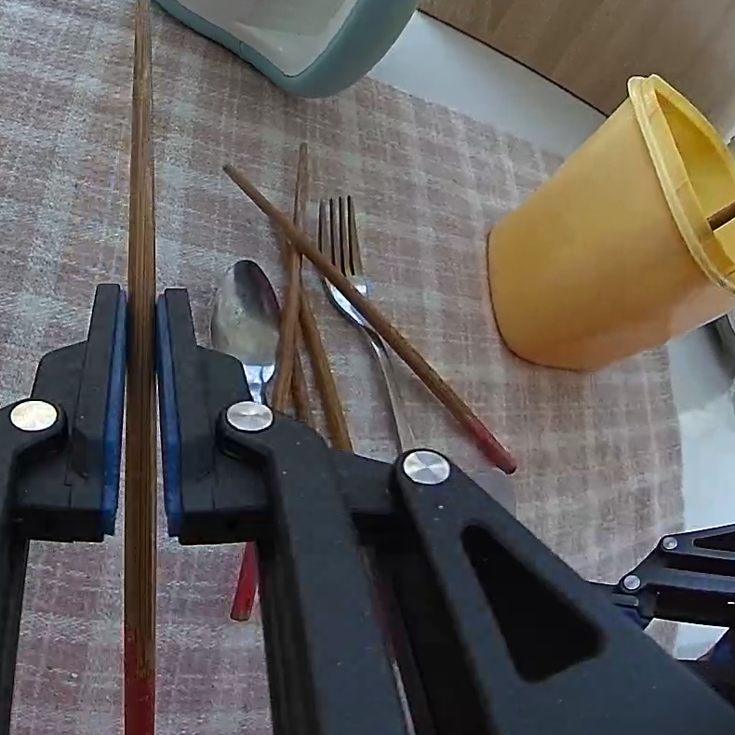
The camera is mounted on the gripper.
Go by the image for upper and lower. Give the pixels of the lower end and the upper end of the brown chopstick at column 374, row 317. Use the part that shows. column 515, row 471 and column 225, row 164
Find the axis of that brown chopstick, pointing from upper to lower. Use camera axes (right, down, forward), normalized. [0.67, 0.69, 0.28]
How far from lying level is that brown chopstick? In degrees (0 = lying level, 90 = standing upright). 0 degrees.
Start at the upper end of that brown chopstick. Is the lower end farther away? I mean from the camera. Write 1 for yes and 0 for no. 1
